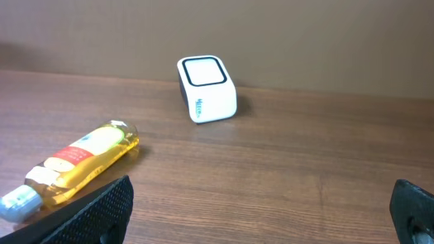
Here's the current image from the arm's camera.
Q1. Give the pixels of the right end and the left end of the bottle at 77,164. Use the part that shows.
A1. 132,124 and 2,217

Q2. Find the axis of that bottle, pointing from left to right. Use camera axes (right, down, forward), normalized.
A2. x=0.49, y=-0.53, z=0.70

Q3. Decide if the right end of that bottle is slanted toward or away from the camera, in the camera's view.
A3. away

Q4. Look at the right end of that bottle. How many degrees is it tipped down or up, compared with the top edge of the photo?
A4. up by 36°

